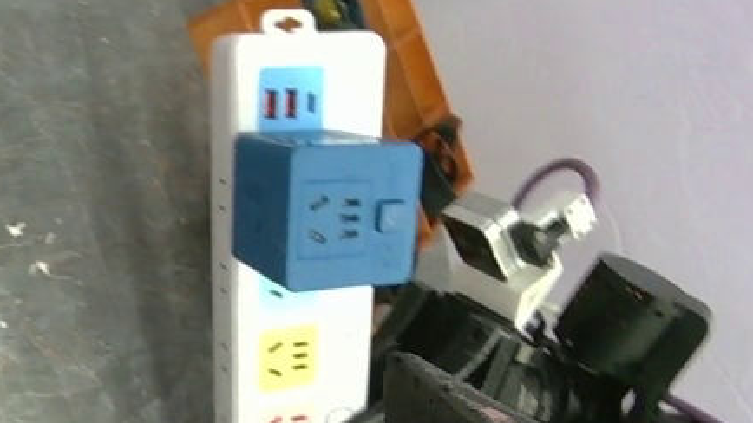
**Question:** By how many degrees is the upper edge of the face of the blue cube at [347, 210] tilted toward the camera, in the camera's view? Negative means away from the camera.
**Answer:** 11

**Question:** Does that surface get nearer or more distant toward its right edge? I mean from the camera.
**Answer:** more distant

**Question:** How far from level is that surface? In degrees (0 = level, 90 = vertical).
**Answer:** 42°

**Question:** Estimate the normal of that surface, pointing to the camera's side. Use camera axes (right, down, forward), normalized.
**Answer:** (0.49, 0.18, -0.86)

